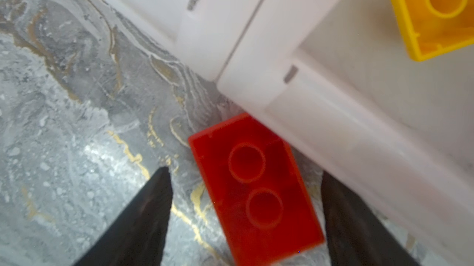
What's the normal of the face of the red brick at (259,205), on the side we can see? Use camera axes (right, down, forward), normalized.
(-0.10, 0.20, -0.97)
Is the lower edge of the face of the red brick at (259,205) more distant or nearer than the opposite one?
more distant
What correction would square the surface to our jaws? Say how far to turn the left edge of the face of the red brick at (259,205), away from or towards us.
turn it 5° towards us
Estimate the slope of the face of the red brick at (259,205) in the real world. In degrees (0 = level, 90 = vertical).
8°
